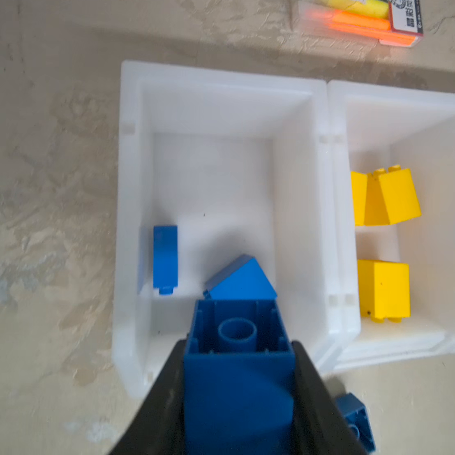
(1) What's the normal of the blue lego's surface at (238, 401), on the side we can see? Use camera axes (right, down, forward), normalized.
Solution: x=0.04, y=-0.03, z=-1.00
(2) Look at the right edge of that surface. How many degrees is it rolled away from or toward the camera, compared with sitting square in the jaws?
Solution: 5 degrees away from the camera
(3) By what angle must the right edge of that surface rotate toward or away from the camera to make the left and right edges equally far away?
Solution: turn it 5 degrees toward the camera
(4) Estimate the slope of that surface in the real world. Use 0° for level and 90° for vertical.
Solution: 7 degrees
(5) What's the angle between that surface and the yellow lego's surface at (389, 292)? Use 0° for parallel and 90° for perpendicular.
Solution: 7 degrees
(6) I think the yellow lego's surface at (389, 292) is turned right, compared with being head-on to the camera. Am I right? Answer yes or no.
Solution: yes
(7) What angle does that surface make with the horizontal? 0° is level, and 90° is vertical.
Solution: 1 degree
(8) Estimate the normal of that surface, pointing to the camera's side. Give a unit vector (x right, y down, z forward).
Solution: x=0.15, y=-0.02, z=-0.99
